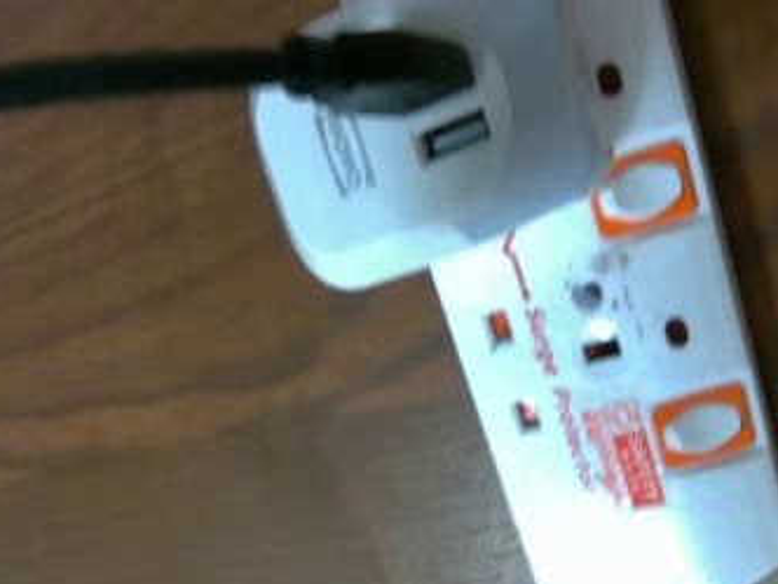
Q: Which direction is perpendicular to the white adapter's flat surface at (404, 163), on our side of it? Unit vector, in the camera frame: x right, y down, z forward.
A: (-0.43, 0.23, -0.87)
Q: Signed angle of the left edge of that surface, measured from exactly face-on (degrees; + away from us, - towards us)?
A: 25
